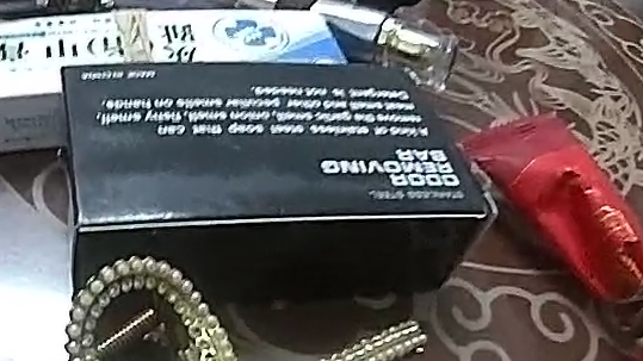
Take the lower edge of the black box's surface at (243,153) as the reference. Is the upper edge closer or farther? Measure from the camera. Farther
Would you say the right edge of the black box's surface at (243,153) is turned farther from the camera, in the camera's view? Yes
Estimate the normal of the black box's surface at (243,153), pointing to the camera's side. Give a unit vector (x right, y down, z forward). [0.25, -0.69, -0.68]
